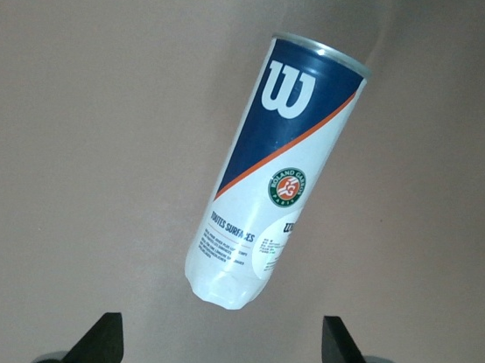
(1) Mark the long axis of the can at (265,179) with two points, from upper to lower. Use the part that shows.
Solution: (320,43) and (214,304)
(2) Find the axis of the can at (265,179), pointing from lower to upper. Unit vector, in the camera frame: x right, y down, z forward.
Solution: [0.35, -0.90, -0.25]
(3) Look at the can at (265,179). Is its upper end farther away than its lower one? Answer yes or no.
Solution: no
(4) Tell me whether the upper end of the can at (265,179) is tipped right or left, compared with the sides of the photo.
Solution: right
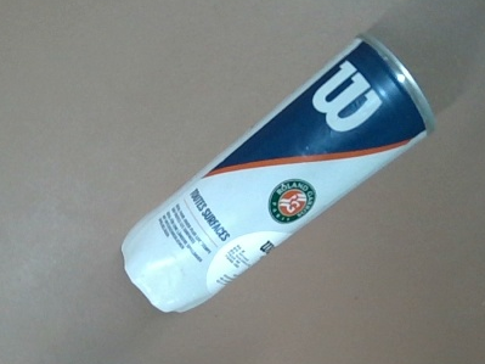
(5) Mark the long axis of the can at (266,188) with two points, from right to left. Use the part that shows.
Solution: (408,71) and (141,291)
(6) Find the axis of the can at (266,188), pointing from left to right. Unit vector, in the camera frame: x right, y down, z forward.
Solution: [0.76, -0.63, -0.12]
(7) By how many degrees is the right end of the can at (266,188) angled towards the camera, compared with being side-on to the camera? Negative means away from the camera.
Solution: 6
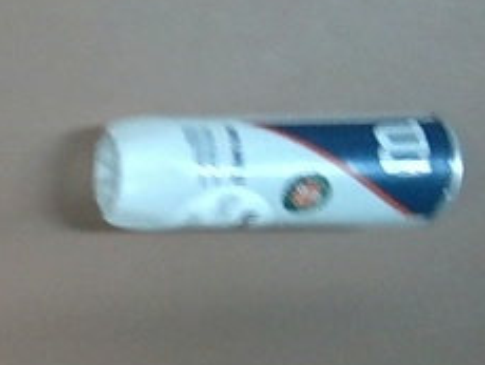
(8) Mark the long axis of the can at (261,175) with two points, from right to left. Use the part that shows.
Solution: (462,171) and (93,178)
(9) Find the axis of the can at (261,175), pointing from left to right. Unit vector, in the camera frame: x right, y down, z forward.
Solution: [0.92, 0.01, 0.40]
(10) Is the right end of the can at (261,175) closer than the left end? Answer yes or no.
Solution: no
